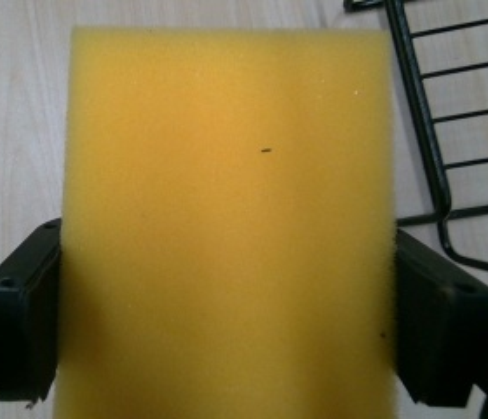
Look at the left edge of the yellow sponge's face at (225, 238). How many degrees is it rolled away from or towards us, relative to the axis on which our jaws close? 2 deg away from us
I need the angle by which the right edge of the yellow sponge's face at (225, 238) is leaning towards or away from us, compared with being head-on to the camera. 6 deg away from us
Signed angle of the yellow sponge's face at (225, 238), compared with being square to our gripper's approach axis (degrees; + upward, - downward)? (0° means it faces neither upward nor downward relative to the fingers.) 19
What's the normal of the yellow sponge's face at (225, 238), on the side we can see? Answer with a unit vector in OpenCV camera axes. x=0.15, y=-0.01, z=-0.99
